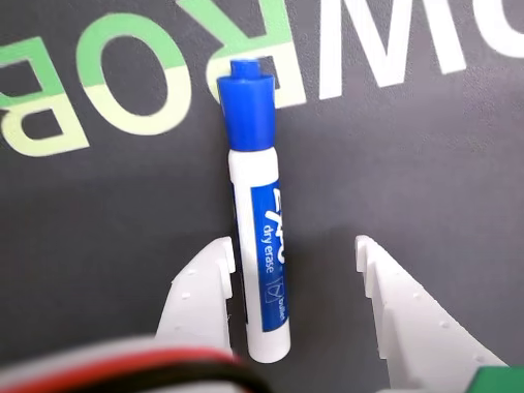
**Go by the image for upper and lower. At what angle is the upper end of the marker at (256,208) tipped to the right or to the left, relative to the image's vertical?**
5° left

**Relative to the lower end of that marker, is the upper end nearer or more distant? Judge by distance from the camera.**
nearer

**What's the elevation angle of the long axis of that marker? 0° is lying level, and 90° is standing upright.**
1°

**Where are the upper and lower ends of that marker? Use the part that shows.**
(242,59) and (270,362)

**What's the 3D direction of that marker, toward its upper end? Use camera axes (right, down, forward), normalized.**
x=-0.08, y=-0.92, z=-0.38

